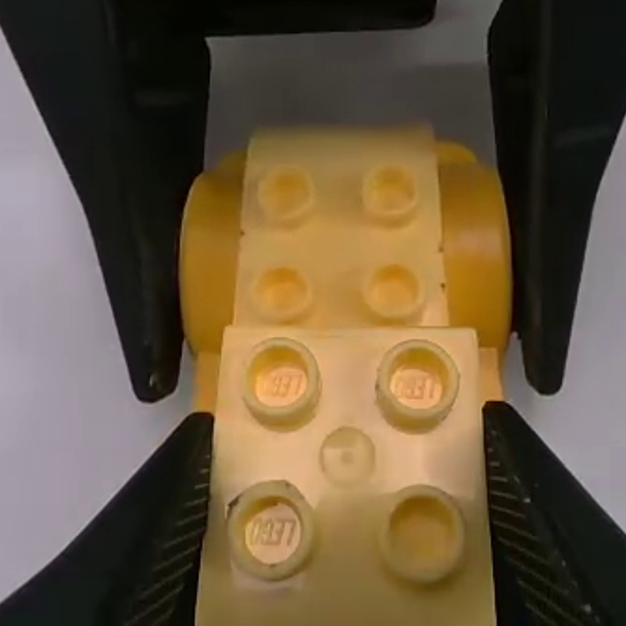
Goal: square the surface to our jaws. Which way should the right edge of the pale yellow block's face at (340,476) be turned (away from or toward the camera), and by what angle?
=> Turn it away from the camera by 3°
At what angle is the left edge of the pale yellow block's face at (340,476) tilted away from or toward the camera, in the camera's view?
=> Away by 4°
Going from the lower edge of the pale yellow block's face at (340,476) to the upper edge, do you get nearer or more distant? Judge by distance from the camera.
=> More distant
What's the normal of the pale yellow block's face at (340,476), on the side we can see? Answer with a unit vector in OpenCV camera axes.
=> [-0.10, -0.38, -0.92]
